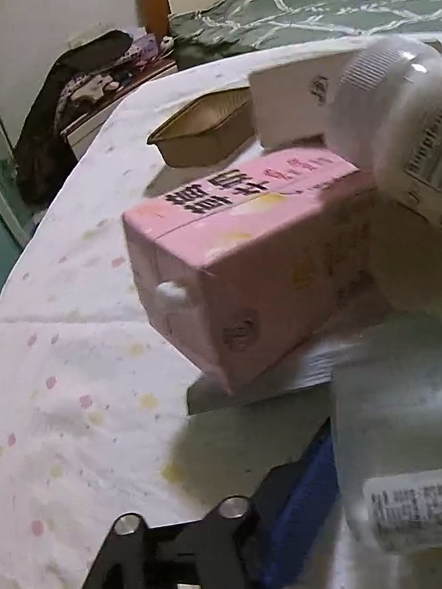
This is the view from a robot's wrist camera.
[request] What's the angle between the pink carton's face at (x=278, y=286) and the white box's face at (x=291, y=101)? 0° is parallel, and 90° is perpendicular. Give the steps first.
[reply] Normal (right, down, forward): (0.42, 0.33, -0.85)
Other normal: (-0.34, 0.34, -0.88)
Result: 44°
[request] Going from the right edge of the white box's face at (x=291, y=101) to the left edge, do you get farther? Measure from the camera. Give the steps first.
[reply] Normal (right, down, forward): (-0.34, 0.34, -0.88)
Result: yes
